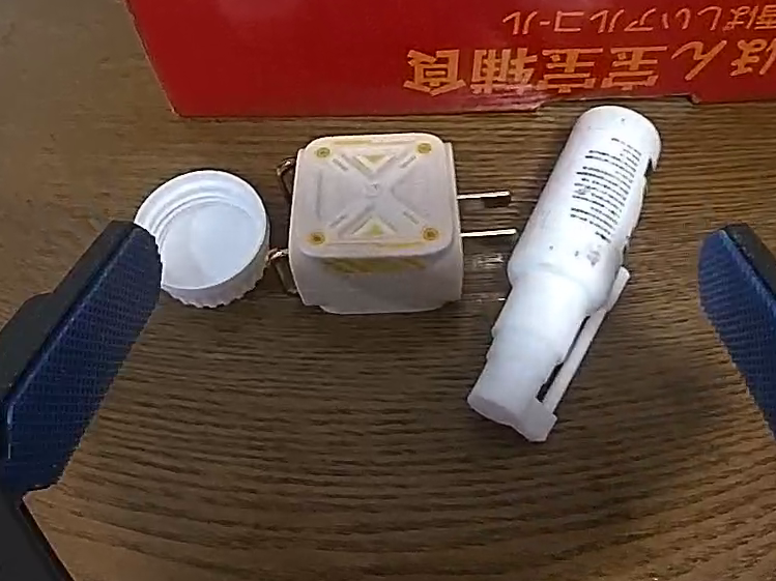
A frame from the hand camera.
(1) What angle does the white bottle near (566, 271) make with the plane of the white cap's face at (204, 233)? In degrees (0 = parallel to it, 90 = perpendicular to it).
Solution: 7 degrees
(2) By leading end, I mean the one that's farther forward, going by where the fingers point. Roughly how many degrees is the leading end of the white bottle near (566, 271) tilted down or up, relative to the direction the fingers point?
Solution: up by 36 degrees
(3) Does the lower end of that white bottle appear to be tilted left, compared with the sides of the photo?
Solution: yes
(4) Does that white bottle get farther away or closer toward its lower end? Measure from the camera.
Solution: closer
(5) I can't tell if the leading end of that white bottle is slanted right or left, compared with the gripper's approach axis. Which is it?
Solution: right
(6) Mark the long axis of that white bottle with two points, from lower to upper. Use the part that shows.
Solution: (499, 428) and (624, 108)
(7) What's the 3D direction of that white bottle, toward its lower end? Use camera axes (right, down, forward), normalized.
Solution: x=-0.45, y=0.86, z=-0.23
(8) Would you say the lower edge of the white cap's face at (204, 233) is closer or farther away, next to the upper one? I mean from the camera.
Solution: closer
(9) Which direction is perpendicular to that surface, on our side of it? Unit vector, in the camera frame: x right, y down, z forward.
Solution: x=-0.06, y=-0.40, z=-0.91
